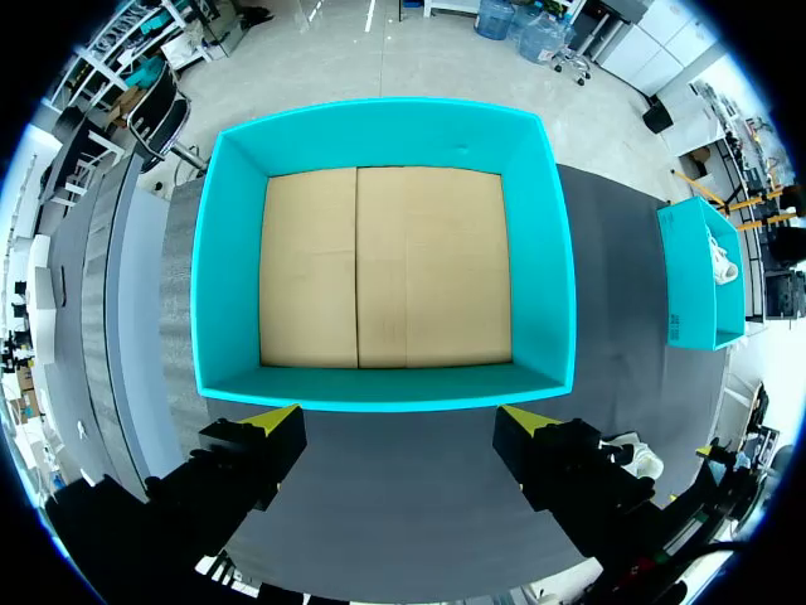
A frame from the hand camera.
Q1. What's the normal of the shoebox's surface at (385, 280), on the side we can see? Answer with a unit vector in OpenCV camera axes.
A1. [0.03, -0.03, -1.00]

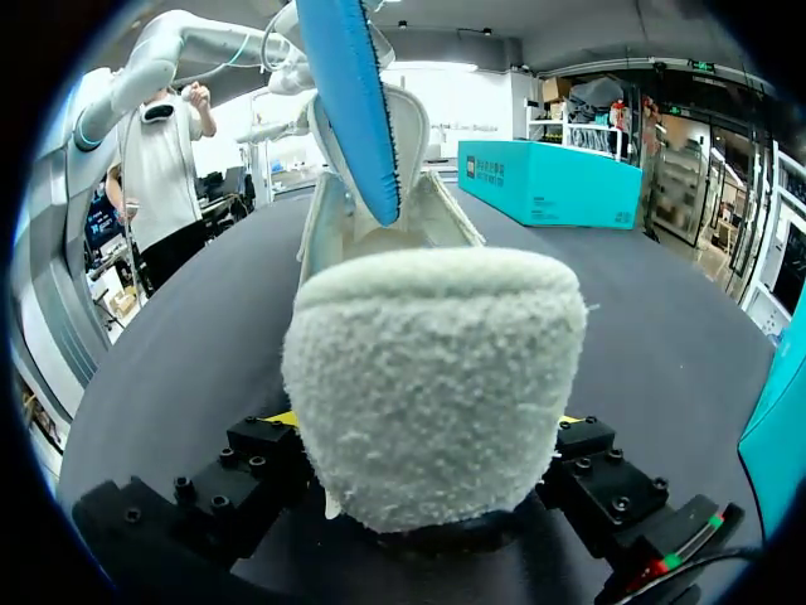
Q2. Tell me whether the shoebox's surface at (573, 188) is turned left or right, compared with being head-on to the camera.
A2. Right

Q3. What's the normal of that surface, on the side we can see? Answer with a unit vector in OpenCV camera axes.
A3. [0.11, 0.56, -0.82]

